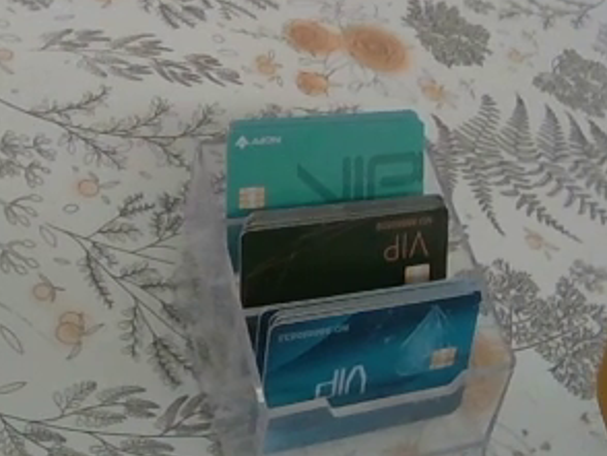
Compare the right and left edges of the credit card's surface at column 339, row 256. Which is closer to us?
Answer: left
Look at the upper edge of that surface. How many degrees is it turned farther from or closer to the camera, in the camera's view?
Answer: 16 deg closer
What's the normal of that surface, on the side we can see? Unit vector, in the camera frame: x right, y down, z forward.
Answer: [0.47, 0.22, -0.85]
